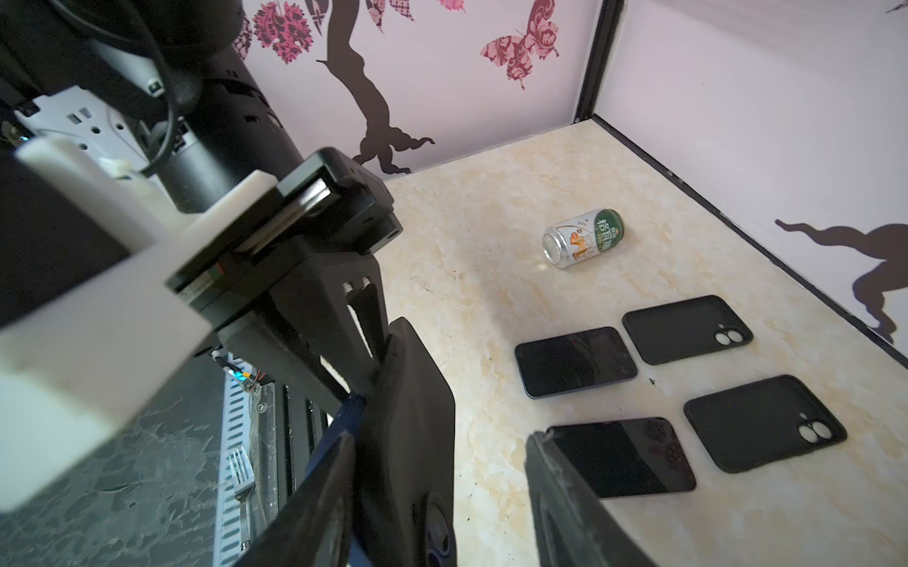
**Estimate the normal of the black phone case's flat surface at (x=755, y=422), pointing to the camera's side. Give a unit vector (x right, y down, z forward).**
(-0.05, -0.58, -0.81)

